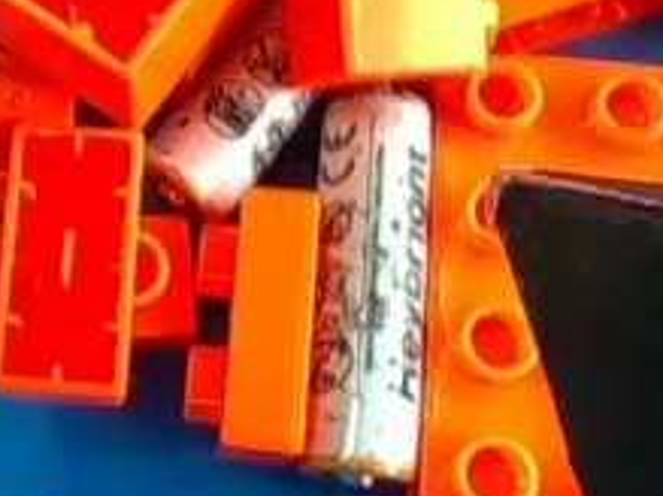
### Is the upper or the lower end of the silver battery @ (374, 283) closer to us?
lower

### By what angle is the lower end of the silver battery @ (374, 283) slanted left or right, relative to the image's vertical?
5° left

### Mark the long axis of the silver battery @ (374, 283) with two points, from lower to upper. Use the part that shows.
(358, 480) and (389, 90)

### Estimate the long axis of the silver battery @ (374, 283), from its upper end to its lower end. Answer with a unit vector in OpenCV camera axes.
(-0.09, 0.95, -0.29)

